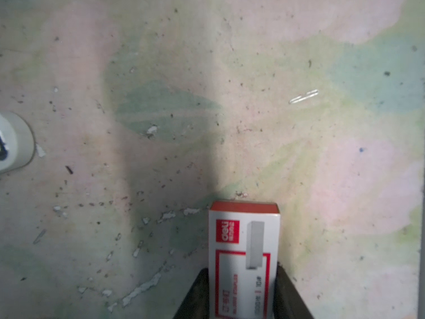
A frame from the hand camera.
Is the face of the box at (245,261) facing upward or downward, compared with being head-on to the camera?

Down.

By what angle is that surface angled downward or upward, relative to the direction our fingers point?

Up by 18 deg.

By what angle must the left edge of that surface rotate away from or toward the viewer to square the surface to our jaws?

Turn it toward the viewer by 3 deg.

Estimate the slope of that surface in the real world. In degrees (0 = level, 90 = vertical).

4 deg.

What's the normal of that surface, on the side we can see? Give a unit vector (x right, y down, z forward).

x=-0.18, y=0.12, z=-0.98

